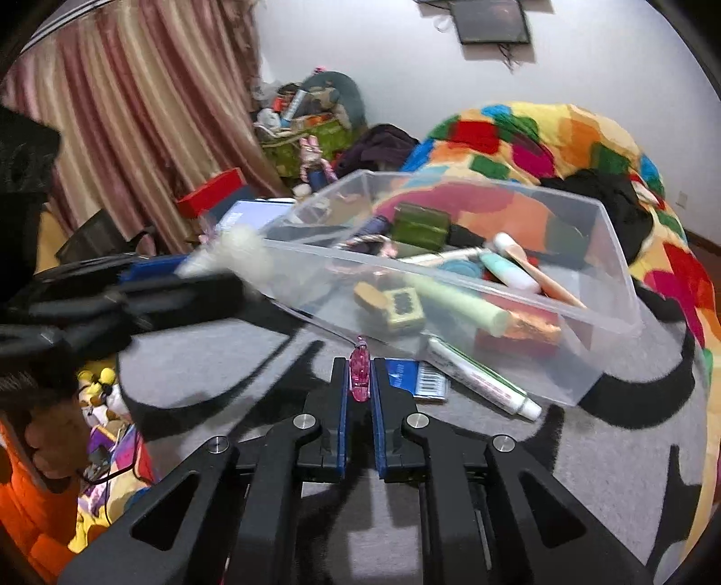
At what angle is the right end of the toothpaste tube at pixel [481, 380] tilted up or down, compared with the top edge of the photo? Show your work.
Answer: Ends: right [539, 416]; left [422, 343]
Result: 32 degrees down
